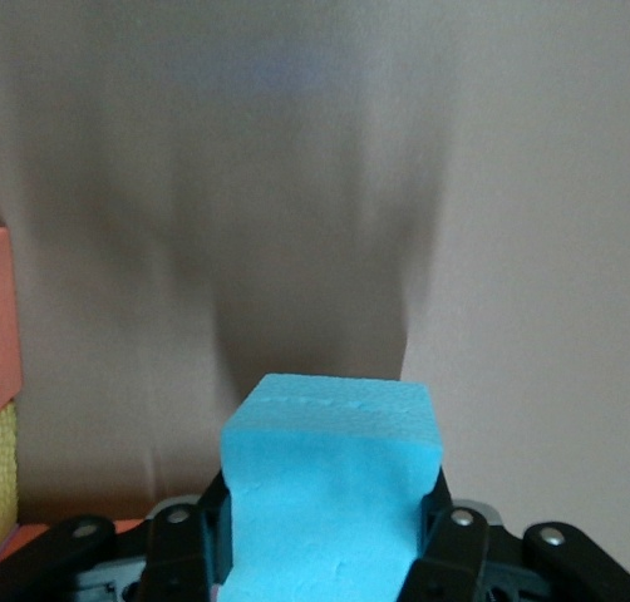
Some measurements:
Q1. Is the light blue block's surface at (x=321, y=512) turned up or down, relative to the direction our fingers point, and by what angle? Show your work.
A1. Normal (right, down, forward): [-0.09, 0.14, -0.99]
Fingers: [0.10, -0.08, 0.99]
Result: down by 4°

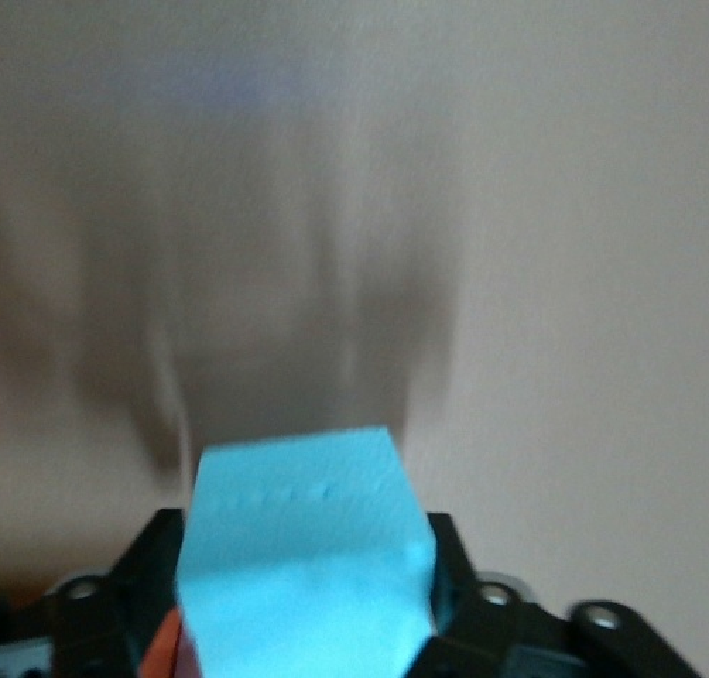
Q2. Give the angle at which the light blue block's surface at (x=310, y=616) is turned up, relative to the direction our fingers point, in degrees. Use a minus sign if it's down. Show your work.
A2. Normal (right, down, forward): [0.15, 0.28, -0.95]
Fingers: [-0.03, -0.08, 1.00]
Result: -12

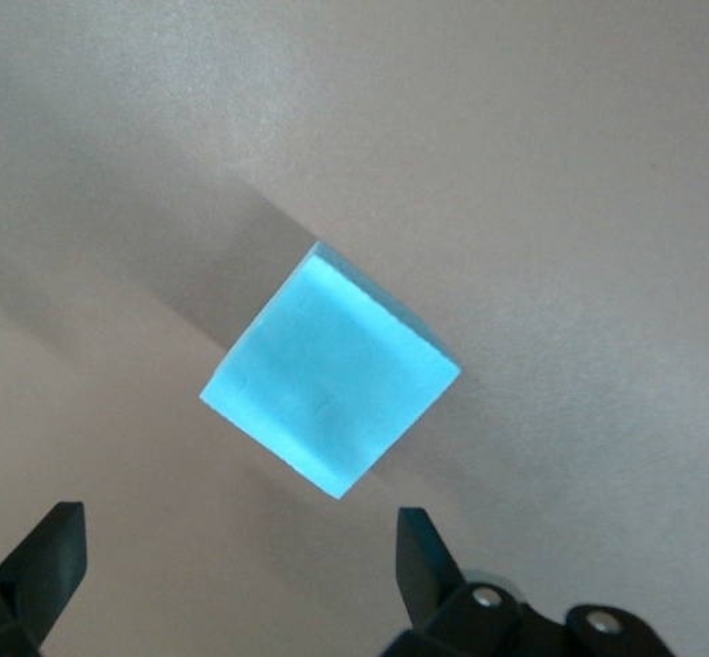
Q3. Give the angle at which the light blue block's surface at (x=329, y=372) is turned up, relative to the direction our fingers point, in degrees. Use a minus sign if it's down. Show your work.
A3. Normal (right, down, forward): [0.06, 0.23, -0.97]
Fingers: [-0.14, -0.08, 0.99]
Result: -9

